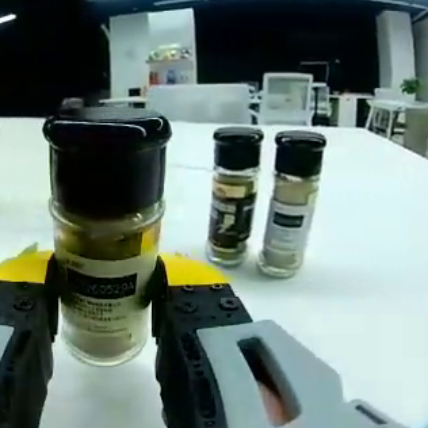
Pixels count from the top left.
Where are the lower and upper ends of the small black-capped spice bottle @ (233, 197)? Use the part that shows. (222, 266) and (238, 127)
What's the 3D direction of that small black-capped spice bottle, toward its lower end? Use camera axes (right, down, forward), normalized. (-0.08, 0.90, 0.42)
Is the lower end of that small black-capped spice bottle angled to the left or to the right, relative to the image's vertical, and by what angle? to the left by 7°
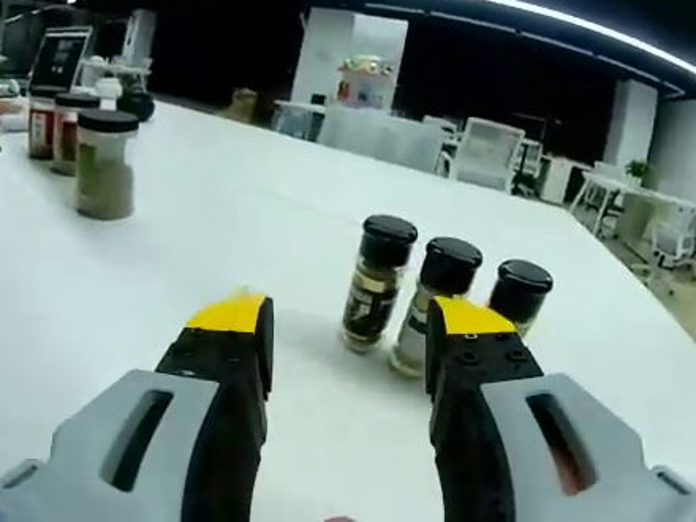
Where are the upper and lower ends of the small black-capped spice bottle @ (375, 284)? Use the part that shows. (395, 216) and (353, 350)
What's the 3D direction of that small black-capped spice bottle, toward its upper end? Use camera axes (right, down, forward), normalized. (0.22, -0.86, -0.46)
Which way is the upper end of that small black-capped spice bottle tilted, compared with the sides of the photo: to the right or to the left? to the right
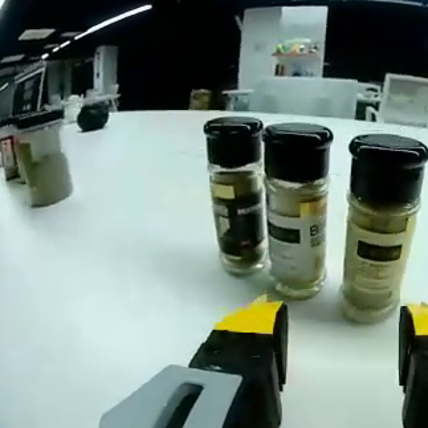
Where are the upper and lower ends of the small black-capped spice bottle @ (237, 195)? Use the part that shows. (233, 116) and (247, 274)
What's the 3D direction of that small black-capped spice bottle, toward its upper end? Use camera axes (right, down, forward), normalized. (-0.12, -0.90, -0.43)
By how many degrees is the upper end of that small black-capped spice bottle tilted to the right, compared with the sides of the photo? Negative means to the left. -5
